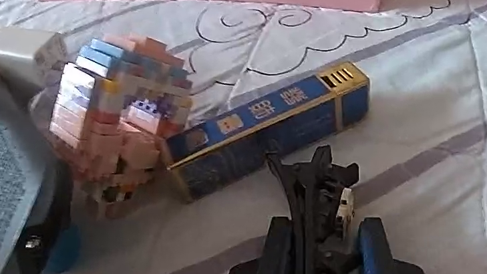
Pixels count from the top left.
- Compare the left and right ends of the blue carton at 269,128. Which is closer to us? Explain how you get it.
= Ends: right 370,82; left 169,176
Axis, left to right (right, down, forward): (0.90, -0.42, 0.14)
Result: The left end.
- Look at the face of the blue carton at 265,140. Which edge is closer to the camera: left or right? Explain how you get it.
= Normal (right, down, forward): (0.35, 0.53, -0.77)
Result: The left edge.
